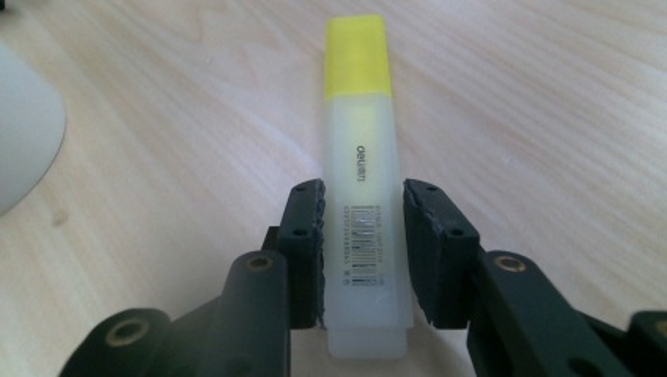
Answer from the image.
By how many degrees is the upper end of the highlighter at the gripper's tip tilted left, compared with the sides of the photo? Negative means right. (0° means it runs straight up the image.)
2
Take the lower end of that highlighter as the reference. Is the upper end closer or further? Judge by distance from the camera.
Further
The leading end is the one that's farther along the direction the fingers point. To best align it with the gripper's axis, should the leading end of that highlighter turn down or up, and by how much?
Turn it down by 49°
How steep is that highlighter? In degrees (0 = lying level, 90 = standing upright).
3°
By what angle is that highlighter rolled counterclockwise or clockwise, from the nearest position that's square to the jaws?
0°
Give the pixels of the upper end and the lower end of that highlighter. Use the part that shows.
[358, 16] and [369, 357]
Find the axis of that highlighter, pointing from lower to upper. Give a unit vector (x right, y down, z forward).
x=0.01, y=-0.92, z=0.39
